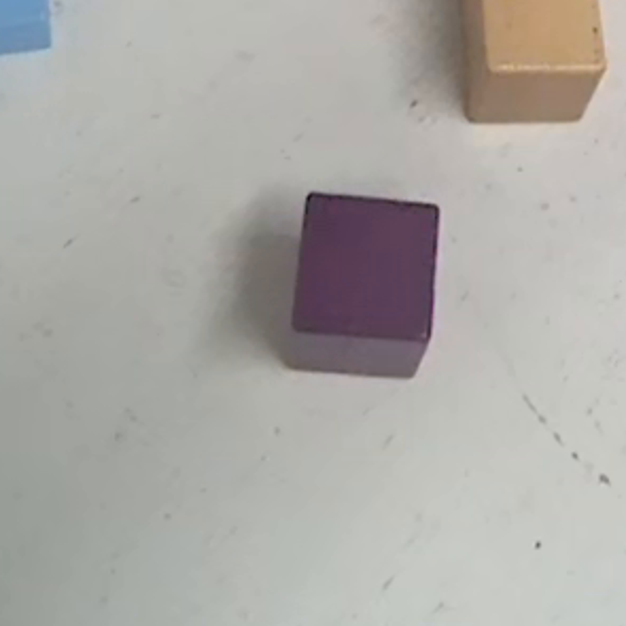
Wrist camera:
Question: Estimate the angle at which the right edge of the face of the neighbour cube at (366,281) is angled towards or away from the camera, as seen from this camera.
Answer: Towards the camera by 3 degrees

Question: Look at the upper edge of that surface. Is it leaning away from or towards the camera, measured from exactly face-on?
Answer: Away from the camera

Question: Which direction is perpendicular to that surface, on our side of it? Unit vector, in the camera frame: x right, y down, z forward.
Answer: (-0.09, -0.24, -0.97)

